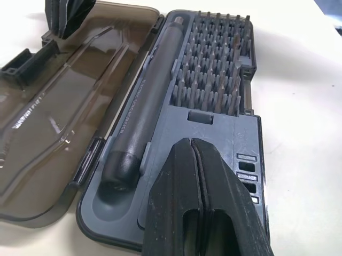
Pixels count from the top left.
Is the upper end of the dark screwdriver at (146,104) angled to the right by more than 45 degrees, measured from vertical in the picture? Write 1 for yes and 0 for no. 0
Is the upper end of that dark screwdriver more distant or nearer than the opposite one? more distant
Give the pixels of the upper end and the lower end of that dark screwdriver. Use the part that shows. (179,16) and (114,188)
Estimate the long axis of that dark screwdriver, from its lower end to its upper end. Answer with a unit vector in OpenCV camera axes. x=0.19, y=-0.77, z=0.61
